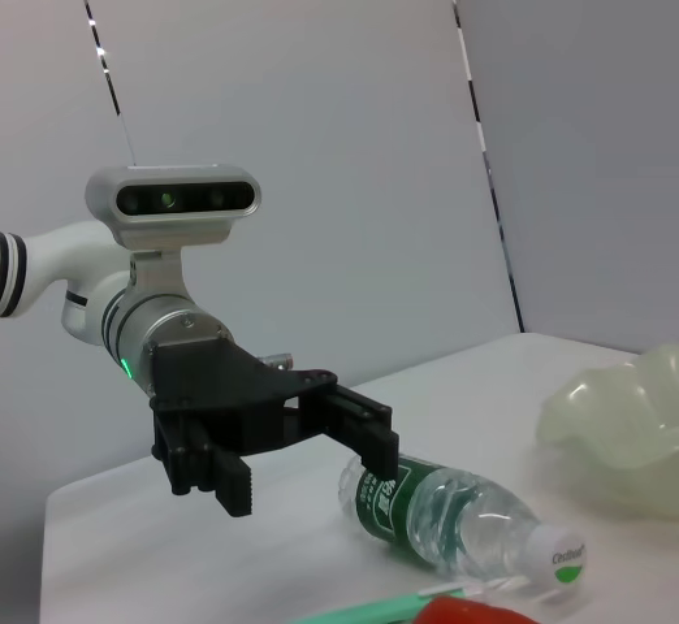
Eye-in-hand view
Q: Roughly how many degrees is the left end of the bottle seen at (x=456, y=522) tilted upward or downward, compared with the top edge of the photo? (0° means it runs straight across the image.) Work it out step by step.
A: Ends: left (x=338, y=487); right (x=585, y=562)
Result: upward by 17 degrees
